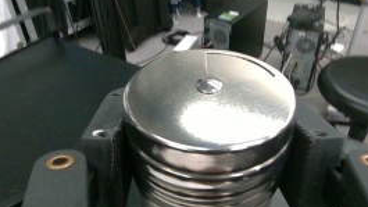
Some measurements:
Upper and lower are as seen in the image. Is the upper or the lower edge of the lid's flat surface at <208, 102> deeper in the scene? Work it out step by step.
Normal (right, down, forward): x=-0.01, y=-0.78, z=-0.62
Result: Upper.
